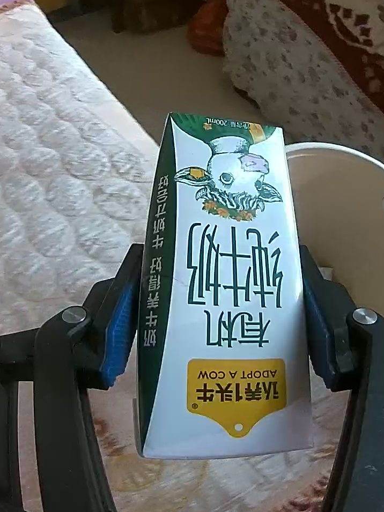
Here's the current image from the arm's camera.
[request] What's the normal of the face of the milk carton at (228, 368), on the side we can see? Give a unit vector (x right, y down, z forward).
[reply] [0.08, -0.28, -0.96]
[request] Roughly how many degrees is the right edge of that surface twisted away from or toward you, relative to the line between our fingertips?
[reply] away by 8 degrees
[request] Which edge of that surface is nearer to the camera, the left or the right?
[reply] left
